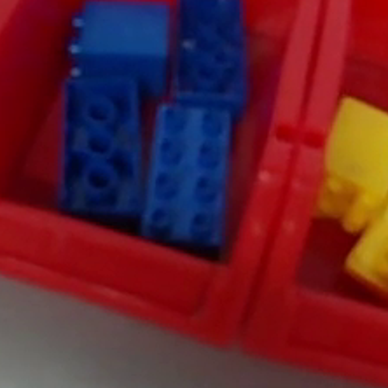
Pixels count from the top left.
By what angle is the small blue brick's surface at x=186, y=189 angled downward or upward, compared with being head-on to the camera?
31 degrees up
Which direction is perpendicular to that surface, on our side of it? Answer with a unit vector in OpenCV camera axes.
[0.03, -0.50, -0.86]
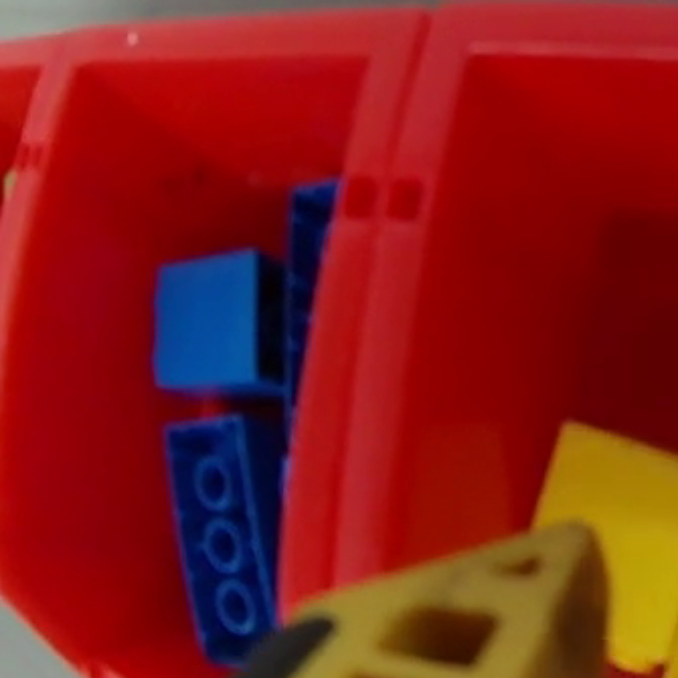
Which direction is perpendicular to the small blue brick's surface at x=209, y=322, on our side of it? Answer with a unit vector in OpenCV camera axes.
[-0.57, -0.17, -0.81]
